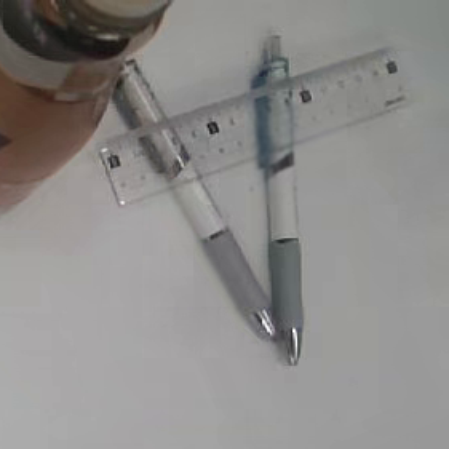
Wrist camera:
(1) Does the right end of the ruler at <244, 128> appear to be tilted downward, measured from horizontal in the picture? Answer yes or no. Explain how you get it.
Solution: Ends: right <403, 74>; left <106, 175>
Result: No
